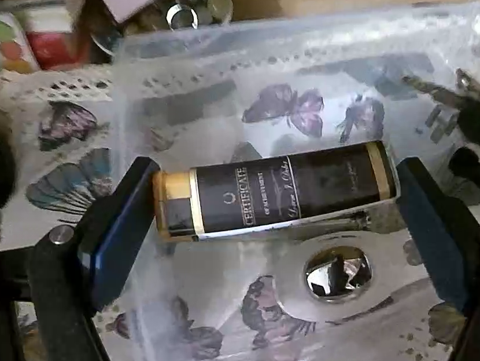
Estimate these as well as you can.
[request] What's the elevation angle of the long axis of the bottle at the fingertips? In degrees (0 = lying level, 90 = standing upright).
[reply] 4°
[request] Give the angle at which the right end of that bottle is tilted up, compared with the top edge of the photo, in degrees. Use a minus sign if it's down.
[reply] 11
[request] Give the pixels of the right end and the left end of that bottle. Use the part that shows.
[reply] (x=394, y=166) and (x=154, y=211)
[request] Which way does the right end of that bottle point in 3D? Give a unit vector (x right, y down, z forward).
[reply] (0.99, -0.17, 0.01)
